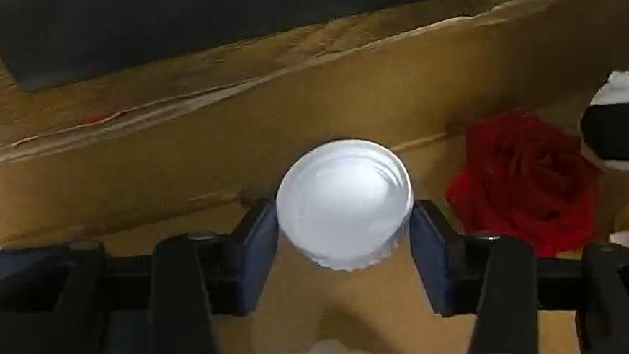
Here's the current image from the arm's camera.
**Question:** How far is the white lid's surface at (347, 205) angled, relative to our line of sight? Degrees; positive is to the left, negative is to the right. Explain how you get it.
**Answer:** Normal (right, down, forward): x=-0.12, y=-0.45, z=-0.89
Result: 4

